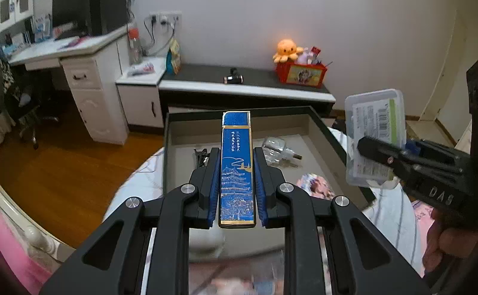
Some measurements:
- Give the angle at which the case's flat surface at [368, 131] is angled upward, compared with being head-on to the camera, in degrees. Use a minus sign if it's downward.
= -3
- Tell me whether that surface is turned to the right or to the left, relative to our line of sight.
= to the left
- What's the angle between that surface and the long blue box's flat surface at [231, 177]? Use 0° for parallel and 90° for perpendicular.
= 75 degrees
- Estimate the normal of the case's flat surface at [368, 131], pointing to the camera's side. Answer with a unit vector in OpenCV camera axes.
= (-0.92, 0.04, -0.40)
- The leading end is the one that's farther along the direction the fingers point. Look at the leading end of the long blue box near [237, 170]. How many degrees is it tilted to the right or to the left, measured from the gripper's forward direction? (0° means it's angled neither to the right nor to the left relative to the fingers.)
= 2 degrees to the right
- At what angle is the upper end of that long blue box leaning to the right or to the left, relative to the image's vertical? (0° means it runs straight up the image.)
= 1 degree to the right
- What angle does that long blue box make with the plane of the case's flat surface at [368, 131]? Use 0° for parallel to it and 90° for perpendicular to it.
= 16 degrees
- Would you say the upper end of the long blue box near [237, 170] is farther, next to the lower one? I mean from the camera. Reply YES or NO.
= YES
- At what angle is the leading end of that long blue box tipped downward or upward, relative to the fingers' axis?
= 26 degrees upward
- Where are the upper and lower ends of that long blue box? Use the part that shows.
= [238, 110] and [236, 228]
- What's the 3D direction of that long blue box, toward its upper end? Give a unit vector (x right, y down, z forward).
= (0.00, -0.82, 0.58)
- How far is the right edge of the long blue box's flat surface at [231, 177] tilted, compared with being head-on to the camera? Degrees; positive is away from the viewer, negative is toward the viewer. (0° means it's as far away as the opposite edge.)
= 1
